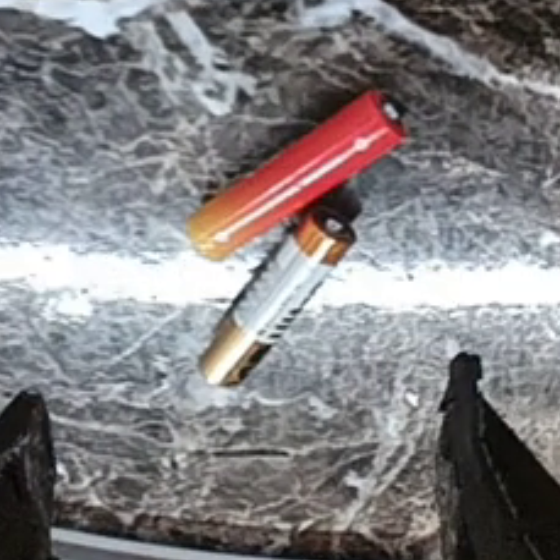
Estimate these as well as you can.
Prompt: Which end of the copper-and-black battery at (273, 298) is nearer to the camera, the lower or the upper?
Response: The upper end.

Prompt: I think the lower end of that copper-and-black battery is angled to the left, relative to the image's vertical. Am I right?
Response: Yes.

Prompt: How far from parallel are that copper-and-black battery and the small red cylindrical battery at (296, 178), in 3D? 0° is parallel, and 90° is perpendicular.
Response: 20 deg.

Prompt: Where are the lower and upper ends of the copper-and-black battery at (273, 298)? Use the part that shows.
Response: (208, 381) and (337, 214)

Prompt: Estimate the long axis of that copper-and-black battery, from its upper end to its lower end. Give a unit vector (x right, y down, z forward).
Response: x=-0.52, y=0.70, z=0.49

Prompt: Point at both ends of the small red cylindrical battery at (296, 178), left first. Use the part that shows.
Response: (193, 244) and (398, 110)

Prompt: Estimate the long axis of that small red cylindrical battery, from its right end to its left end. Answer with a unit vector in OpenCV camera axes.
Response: x=-0.77, y=0.46, z=0.44

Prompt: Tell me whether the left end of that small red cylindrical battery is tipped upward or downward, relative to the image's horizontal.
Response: Downward.

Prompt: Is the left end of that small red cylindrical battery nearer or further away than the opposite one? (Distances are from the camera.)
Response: Further away.

